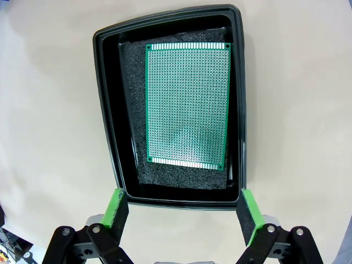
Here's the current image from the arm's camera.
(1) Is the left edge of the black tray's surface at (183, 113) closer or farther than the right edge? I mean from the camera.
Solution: Farther
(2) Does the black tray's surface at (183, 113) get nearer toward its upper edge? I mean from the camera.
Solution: Yes
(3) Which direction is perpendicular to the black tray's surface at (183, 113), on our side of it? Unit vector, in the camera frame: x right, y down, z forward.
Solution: [-0.25, 0.25, -0.93]
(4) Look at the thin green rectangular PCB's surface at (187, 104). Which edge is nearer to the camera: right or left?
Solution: Right
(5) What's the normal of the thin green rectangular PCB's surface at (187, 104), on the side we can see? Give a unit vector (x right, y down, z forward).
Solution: [-0.25, 0.25, -0.94]
